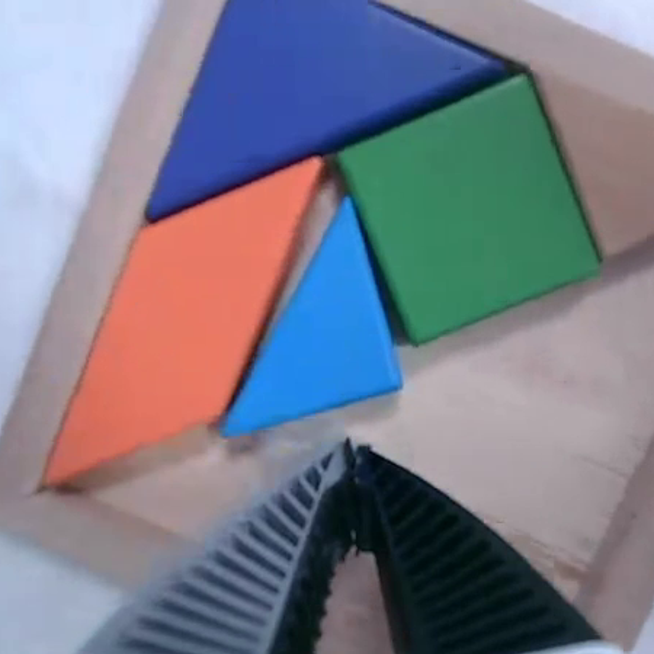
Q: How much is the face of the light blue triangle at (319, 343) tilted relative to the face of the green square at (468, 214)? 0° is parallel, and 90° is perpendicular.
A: 4°
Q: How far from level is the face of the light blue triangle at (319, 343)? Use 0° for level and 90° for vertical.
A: 3°
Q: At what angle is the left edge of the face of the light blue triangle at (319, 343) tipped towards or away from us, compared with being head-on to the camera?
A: away by 11°
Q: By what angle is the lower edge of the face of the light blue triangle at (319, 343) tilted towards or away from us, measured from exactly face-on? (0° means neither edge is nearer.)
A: away by 2°
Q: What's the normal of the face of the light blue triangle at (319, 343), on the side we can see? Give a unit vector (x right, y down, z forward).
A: x=-0.18, y=0.01, z=-0.98
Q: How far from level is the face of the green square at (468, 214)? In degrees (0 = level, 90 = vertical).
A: 1°
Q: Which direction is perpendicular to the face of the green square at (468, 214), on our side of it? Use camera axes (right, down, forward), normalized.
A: x=-0.12, y=0.02, z=-0.99
